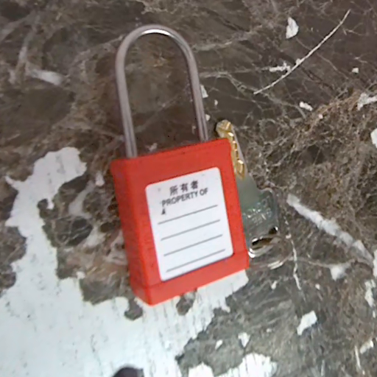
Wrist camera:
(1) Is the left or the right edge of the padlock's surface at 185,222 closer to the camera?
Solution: the left edge
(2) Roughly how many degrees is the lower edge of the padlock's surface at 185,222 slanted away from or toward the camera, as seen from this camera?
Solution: away from the camera by 7 degrees
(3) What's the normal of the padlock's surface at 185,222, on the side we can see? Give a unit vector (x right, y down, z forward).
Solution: [0.37, 0.06, -0.93]
